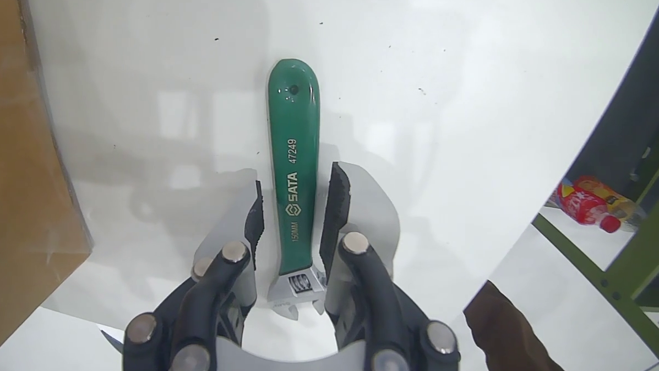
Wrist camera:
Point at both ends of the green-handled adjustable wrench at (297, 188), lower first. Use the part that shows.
(299, 319) and (294, 59)
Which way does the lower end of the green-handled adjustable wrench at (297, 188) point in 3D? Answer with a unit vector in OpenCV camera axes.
[-0.04, 0.88, 0.47]
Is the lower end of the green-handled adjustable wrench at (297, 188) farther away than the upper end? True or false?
true
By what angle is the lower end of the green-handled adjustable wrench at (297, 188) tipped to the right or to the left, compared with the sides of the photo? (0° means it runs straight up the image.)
right by 1 degree
